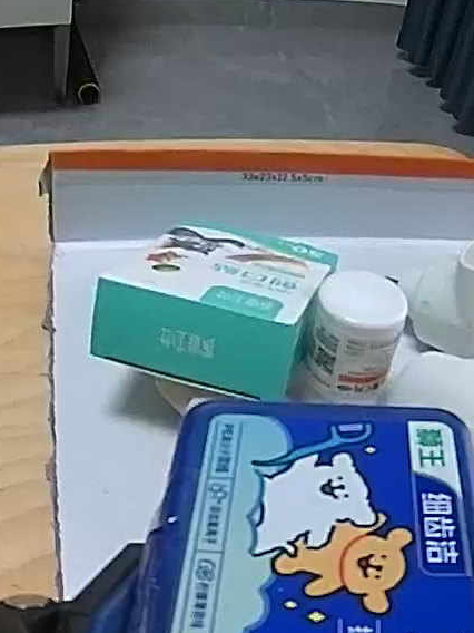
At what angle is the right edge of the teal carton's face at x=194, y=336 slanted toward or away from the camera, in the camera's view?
17° toward

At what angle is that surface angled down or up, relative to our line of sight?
17° down

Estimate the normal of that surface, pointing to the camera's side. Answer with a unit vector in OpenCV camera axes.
[-0.23, 0.26, -0.94]

